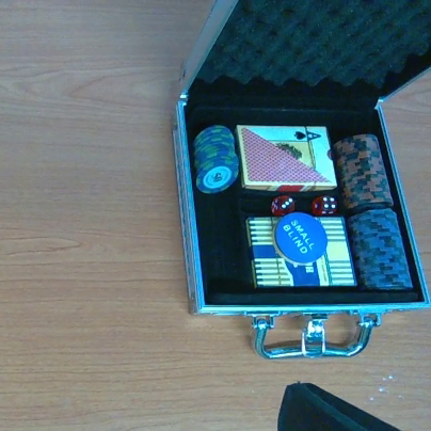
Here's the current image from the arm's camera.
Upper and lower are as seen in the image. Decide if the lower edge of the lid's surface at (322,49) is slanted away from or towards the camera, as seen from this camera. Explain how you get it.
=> Normal (right, down, forward): [0.05, 0.96, -0.26]
Result: Away
